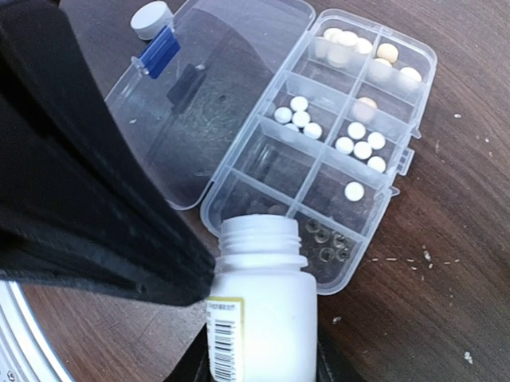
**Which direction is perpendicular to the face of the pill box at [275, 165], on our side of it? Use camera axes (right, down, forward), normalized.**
(-0.20, -0.20, -0.96)

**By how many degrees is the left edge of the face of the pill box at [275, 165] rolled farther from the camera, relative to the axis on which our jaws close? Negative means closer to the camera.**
10

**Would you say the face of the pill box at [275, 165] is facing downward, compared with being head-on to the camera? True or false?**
False

